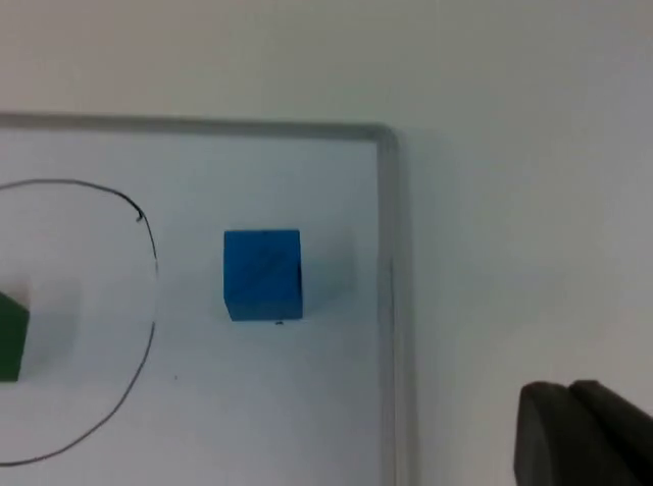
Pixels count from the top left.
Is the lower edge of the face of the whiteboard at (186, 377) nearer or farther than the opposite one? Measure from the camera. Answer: nearer
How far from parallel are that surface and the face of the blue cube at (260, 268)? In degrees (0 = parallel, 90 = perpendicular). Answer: 3 degrees
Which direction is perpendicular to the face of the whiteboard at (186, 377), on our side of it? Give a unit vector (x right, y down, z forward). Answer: (0.01, -0.43, -0.90)
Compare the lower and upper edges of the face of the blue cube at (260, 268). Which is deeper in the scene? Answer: upper
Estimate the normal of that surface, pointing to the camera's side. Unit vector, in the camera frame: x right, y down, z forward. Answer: (0.01, -0.38, -0.92)
